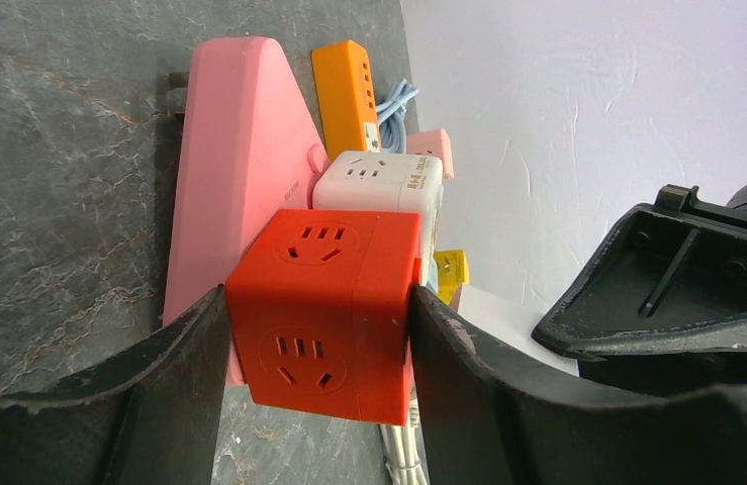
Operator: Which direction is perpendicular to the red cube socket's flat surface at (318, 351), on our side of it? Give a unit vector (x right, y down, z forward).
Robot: [-0.16, 0.50, -0.85]
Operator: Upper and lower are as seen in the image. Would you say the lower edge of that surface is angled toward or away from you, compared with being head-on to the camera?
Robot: away
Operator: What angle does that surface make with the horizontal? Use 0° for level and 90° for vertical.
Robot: 87 deg
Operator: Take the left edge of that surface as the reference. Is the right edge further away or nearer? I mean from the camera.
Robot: nearer
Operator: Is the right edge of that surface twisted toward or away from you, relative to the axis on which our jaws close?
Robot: toward
